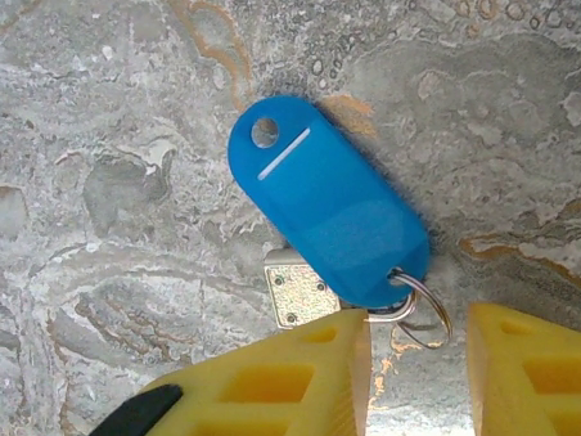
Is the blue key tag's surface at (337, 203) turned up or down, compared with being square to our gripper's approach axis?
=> up
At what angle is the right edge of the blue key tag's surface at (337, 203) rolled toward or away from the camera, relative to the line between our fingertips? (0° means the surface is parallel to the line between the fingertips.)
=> toward by 8°
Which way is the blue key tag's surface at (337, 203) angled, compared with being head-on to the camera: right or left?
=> left
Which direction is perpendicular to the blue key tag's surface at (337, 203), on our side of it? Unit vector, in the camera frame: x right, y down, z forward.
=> (-0.37, 0.13, -0.92)
